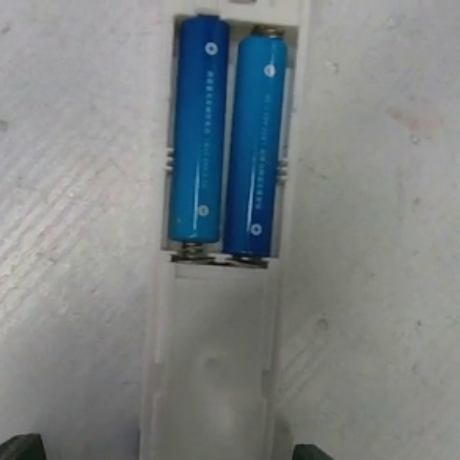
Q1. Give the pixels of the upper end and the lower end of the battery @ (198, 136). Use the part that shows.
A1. (204, 16) and (194, 244)

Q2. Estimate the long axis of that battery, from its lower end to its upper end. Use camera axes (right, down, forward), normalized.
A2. [0.04, -0.99, 0.14]

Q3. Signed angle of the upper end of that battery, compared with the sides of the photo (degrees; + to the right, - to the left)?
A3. 3

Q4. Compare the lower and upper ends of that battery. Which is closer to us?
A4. the lower end

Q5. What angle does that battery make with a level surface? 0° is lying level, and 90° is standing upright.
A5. 4 deg

